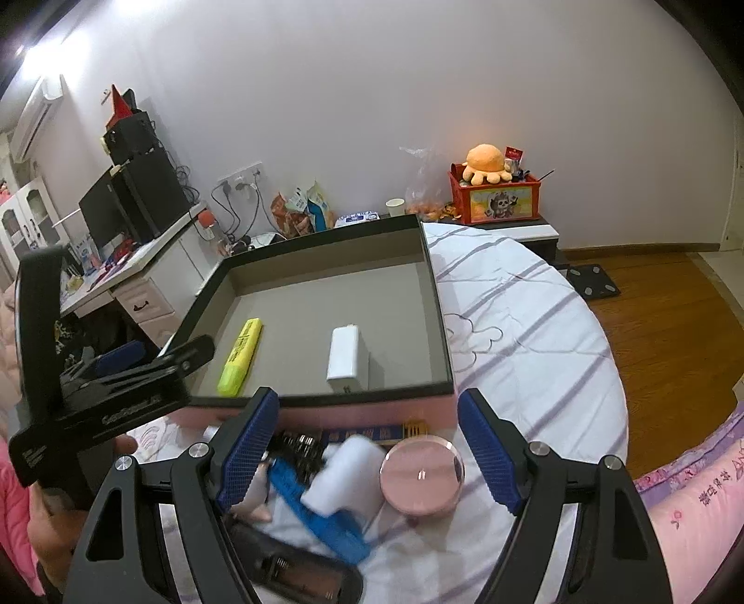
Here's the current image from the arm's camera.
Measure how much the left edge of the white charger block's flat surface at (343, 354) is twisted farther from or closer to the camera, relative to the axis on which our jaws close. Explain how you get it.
Normal (right, down, forward): [-0.22, -0.73, -0.65]
Line between the fingertips: [1.00, 0.00, 0.02]
Result: Farther by 14 deg
